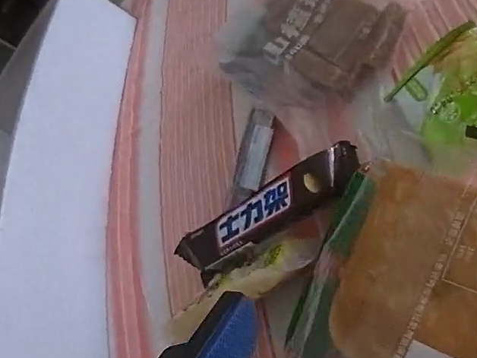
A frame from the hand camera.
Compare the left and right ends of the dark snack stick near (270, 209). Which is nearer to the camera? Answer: Right
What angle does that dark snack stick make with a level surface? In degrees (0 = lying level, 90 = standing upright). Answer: 6 degrees
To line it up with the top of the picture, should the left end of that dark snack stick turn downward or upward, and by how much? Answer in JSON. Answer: {"turn": "up", "degrees": 31}
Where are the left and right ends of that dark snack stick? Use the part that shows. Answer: (181, 264) and (360, 156)
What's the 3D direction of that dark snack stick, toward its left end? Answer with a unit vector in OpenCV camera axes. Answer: (-0.75, 0.48, 0.46)
